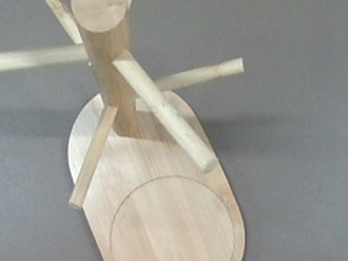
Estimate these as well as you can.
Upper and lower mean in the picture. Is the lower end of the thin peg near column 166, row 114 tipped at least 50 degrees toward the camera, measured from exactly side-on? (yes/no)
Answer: no
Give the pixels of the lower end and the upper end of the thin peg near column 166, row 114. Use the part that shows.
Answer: column 212, row 168 and column 118, row 56
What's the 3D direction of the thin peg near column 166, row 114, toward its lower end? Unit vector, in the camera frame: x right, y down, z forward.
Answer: x=0.60, y=0.68, z=-0.42
